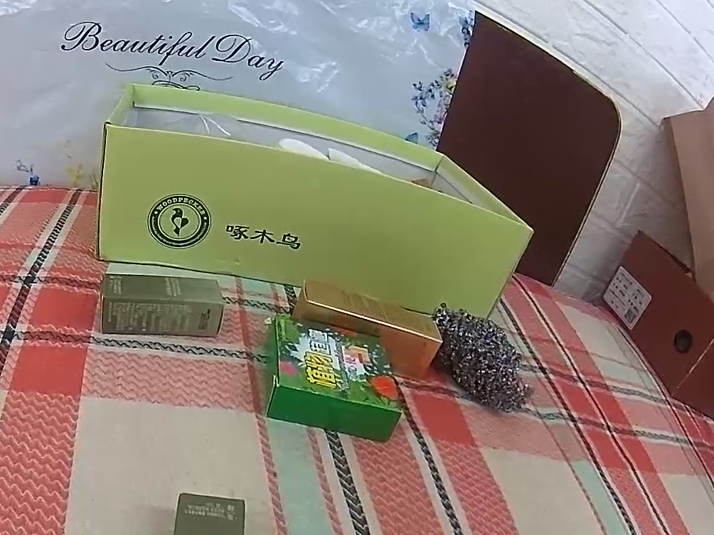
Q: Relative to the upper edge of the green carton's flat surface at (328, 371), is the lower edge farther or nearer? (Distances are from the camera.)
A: nearer
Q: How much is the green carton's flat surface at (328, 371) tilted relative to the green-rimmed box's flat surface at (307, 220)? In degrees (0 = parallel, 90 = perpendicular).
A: 88°
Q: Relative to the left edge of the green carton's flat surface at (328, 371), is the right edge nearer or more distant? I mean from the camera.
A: more distant
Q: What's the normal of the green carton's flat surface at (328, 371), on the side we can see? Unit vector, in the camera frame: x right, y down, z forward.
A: [0.35, -0.86, -0.38]
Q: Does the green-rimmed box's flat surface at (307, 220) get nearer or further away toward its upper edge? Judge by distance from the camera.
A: nearer
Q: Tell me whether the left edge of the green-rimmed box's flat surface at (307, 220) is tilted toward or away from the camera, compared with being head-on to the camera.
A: toward the camera
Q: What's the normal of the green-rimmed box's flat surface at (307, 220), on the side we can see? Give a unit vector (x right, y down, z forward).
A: [0.24, 0.51, -0.82]
